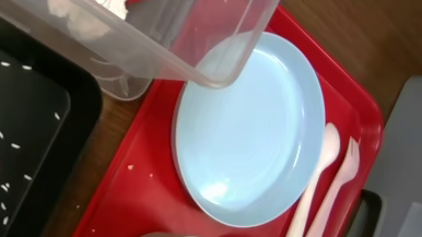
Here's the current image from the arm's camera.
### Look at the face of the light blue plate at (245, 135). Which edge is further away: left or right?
right

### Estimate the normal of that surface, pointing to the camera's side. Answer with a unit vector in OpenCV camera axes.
x=0.65, y=0.05, z=-0.75

